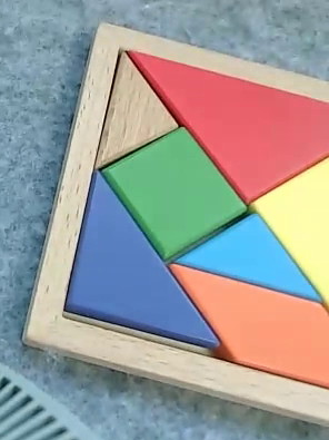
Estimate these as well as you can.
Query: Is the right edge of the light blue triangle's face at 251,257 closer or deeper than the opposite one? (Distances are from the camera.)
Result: Deeper.
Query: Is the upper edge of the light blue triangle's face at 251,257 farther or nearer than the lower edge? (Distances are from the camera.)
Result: Farther.
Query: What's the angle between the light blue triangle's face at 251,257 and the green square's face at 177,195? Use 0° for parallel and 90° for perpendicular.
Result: 1 degree.
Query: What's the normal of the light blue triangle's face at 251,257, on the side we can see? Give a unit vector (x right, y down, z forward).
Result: (0.40, -0.38, -0.83)
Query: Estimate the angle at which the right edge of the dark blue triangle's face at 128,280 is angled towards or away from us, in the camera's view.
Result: Away by 18 degrees.
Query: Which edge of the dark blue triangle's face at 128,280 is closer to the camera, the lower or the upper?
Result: Lower.
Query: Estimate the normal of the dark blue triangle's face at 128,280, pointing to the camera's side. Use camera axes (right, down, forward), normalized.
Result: (0.36, -0.36, -0.86)
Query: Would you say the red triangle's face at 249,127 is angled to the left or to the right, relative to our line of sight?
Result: Right.
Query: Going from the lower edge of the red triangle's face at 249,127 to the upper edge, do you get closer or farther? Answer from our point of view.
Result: Farther.
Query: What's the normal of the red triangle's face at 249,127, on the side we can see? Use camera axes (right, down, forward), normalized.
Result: (0.39, -0.39, -0.83)
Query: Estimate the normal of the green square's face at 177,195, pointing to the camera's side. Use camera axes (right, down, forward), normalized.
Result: (0.38, -0.39, -0.84)
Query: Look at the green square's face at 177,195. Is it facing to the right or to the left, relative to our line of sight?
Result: Right.
